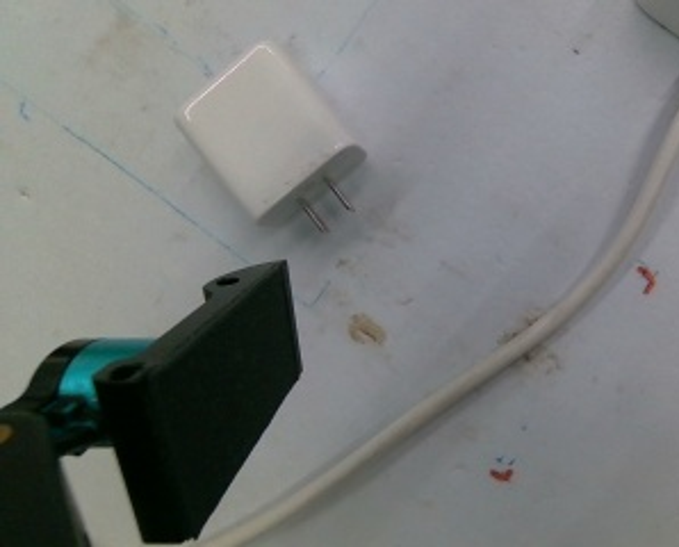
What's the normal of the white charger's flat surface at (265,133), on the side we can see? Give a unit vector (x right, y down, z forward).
x=-0.32, y=0.00, z=-0.95
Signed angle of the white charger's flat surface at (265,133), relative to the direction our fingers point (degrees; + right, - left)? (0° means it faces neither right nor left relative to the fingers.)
-2
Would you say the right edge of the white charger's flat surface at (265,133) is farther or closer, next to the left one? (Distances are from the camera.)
closer
